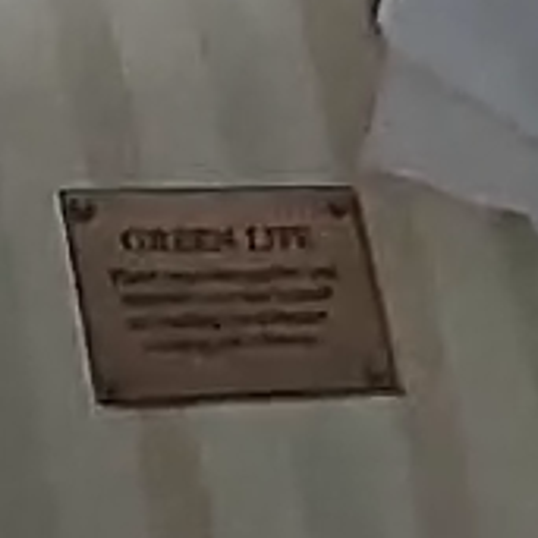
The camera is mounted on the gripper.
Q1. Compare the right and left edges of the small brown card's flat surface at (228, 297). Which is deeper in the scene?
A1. Right

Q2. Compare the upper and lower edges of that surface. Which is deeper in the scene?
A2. Upper

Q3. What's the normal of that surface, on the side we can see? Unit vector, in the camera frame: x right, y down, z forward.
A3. x=0.40, y=-0.43, z=-0.81

